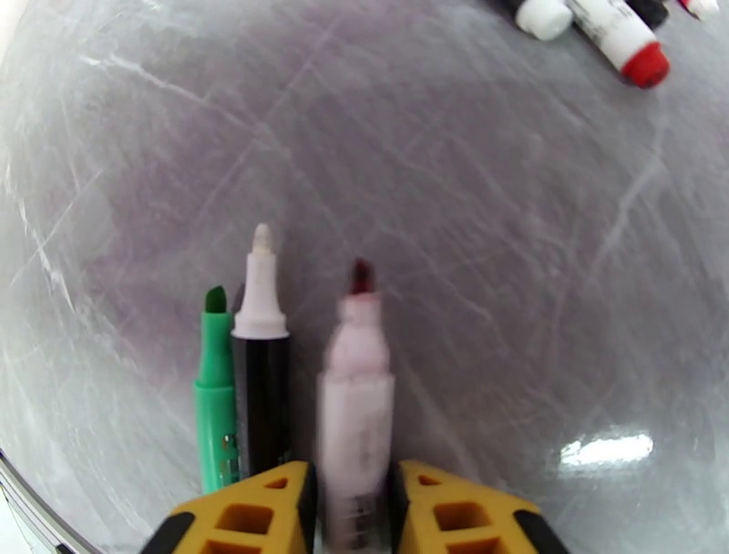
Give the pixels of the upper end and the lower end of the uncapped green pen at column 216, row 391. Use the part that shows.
column 220, row 286 and column 220, row 494
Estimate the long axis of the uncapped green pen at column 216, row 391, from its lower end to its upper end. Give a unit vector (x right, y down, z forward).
x=0.07, y=-1.00, z=0.04
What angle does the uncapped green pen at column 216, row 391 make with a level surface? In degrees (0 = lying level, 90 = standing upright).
6 degrees
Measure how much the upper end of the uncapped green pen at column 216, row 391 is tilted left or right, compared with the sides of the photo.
0 degrees
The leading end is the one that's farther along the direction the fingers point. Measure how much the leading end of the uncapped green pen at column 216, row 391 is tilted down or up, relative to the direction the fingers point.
up by 62 degrees
